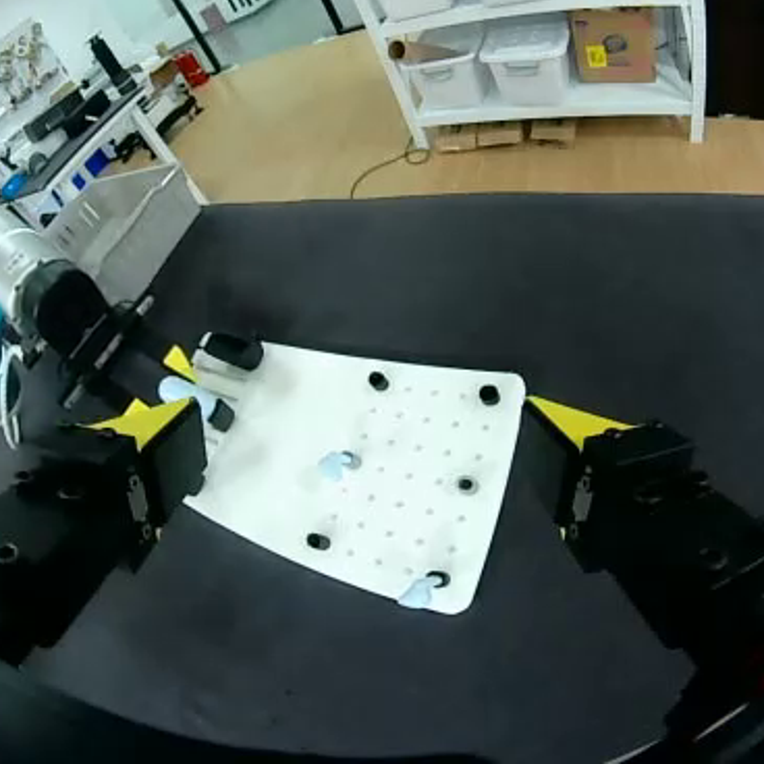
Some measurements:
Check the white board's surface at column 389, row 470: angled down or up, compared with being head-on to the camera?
Up.
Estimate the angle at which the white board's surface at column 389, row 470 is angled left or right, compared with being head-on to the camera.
Left by 20 deg.
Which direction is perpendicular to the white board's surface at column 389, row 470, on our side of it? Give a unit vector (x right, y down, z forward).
x=-0.34, y=-0.43, z=-0.83
